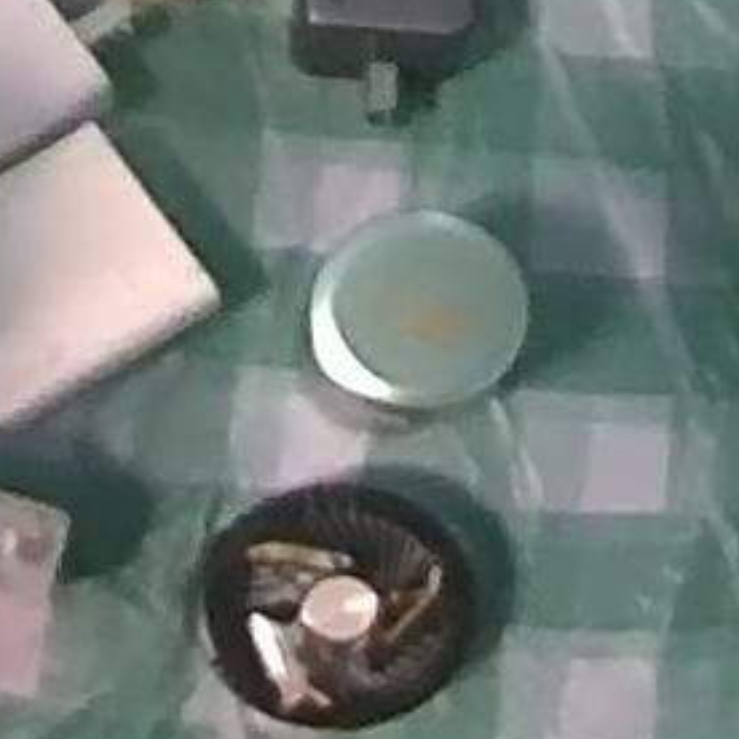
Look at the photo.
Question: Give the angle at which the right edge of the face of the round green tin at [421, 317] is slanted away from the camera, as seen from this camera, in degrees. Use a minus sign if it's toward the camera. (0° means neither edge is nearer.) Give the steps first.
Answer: Normal (right, down, forward): x=0.13, y=-0.15, z=-0.98
Result: 9

